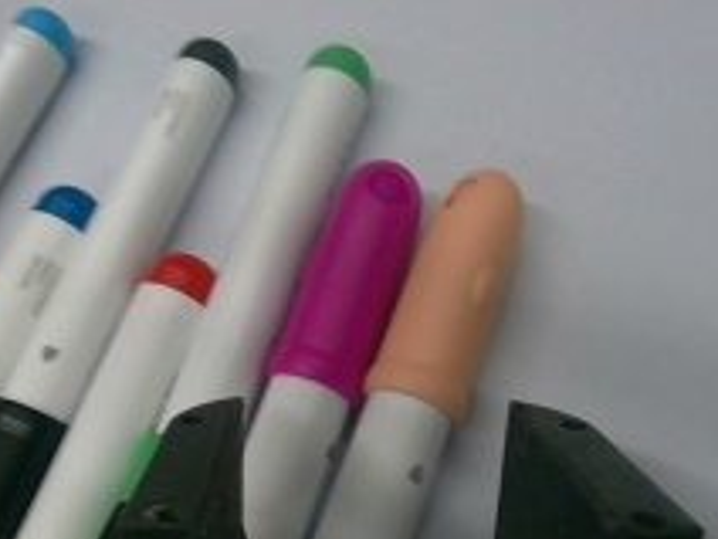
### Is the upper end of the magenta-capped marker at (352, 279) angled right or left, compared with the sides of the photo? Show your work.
Ends: upper (395, 164); lower (310, 389)
Result: Right

